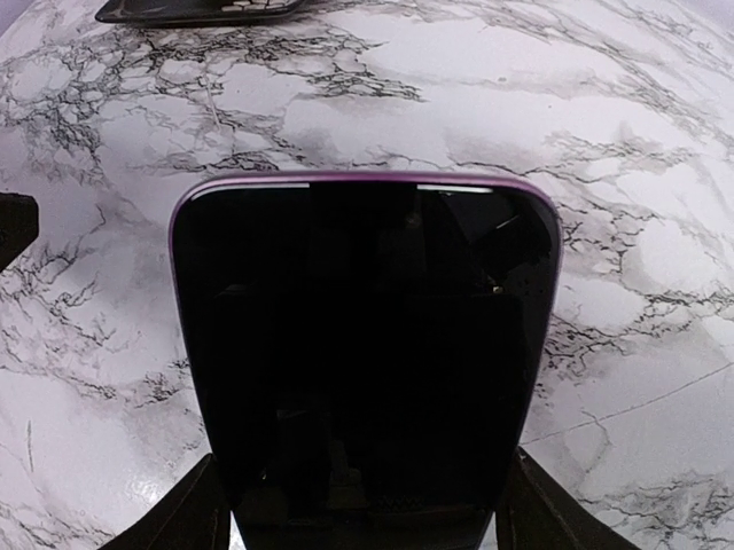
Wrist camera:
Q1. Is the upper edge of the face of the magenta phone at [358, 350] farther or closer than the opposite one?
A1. Closer

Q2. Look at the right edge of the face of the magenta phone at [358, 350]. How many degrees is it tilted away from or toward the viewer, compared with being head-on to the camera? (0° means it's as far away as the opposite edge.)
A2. 0 degrees

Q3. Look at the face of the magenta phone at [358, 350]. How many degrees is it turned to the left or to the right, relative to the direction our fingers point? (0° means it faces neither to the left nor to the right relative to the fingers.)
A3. 0 degrees

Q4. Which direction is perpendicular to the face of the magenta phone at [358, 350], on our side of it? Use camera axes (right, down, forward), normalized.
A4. [0.03, 0.23, -0.97]

